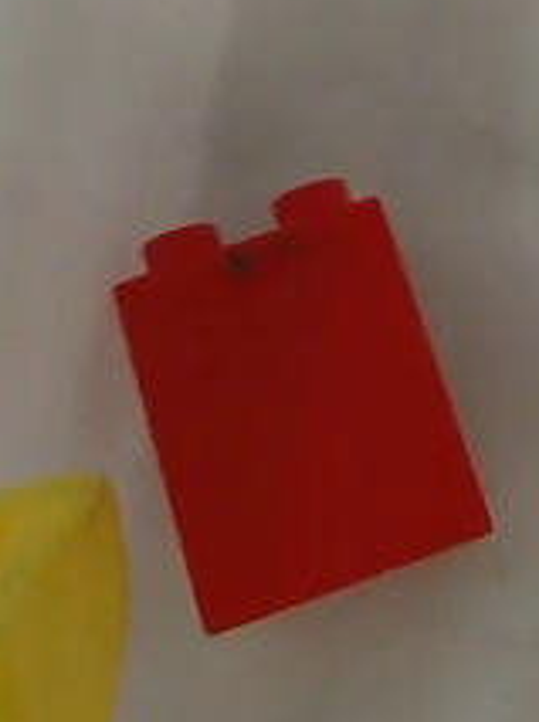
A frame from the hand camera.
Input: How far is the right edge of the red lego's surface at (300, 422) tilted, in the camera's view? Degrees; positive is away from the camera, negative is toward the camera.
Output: -5
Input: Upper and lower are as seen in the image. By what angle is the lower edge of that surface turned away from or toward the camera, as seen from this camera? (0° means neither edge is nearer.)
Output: 6° toward
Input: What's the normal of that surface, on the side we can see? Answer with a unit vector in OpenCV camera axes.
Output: x=-0.11, y=-0.15, z=-0.98
